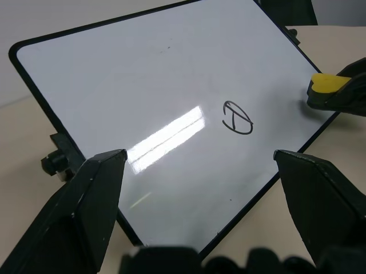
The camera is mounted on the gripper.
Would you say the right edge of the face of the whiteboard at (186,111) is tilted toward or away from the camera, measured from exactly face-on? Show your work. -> Normal (right, down, forward): x=0.32, y=-0.39, z=-0.86
Result: Away.
